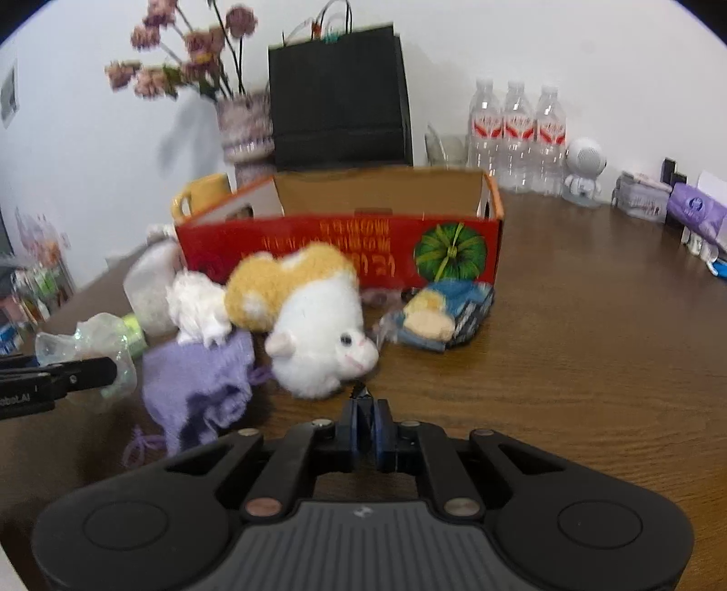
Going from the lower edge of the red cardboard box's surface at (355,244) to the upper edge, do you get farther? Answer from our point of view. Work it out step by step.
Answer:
Normal (right, down, forward): (-0.26, 0.55, -0.79)
Result: No
